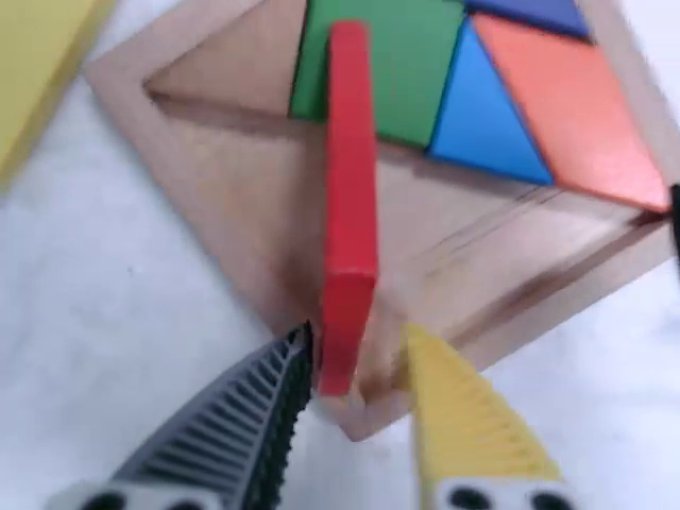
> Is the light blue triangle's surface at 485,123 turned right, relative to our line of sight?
yes
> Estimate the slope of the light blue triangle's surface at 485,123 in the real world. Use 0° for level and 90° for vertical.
2 degrees
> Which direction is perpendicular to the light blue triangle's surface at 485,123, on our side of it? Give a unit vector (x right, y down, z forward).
(0.08, 0.19, -0.98)
